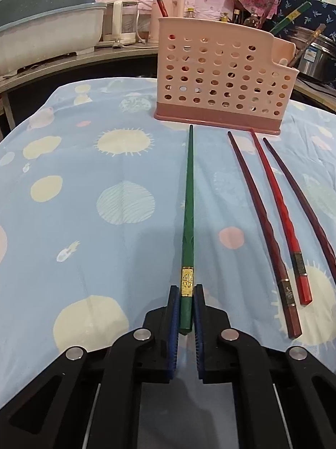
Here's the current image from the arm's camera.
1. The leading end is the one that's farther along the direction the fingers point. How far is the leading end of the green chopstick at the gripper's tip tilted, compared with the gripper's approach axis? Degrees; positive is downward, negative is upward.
-36
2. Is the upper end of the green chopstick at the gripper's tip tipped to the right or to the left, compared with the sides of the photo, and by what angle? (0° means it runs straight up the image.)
2 degrees to the right
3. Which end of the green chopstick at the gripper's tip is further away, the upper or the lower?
The upper end
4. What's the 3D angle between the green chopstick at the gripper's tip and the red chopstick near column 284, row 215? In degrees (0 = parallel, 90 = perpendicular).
2 degrees
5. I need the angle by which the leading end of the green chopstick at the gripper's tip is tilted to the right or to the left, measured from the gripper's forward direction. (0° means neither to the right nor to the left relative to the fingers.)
2 degrees to the right
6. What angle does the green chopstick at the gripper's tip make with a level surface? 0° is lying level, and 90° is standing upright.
2 degrees
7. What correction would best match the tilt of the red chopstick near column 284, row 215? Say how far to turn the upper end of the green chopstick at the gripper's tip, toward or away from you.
Turn it 2 degrees toward me
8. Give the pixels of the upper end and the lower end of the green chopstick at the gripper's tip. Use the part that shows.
column 191, row 125 and column 185, row 334
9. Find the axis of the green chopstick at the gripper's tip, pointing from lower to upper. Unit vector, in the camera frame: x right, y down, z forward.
[0.08, -0.75, 0.66]
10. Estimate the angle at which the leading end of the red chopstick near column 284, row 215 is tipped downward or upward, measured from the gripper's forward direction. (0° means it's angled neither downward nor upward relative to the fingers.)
37 degrees upward
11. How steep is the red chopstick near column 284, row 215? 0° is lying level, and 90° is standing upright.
0 degrees
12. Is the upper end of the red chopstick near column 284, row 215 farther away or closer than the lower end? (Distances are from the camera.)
Farther away
